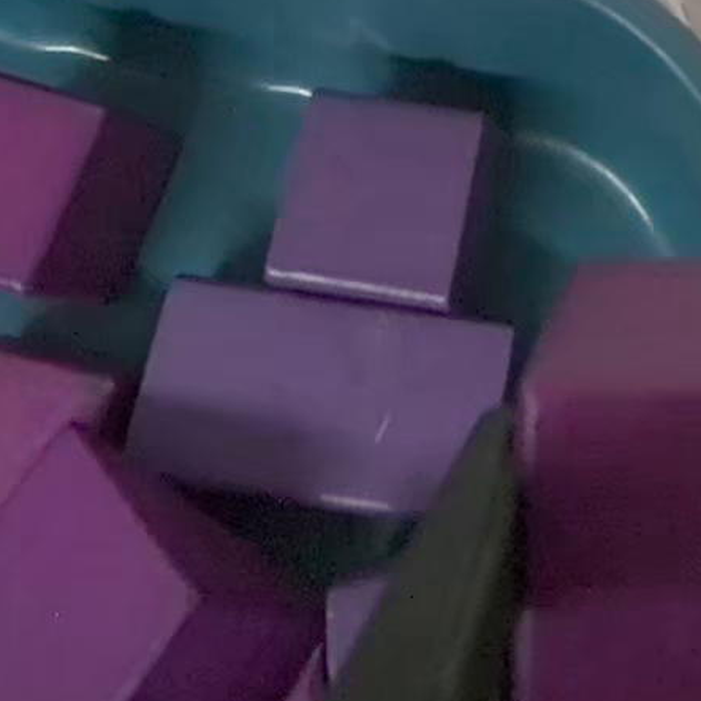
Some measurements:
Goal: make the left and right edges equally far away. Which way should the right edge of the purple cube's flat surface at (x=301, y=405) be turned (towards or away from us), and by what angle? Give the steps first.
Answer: Normal (right, down, forward): [-0.29, -0.06, -0.96]
Result: Turn it 19° away from us
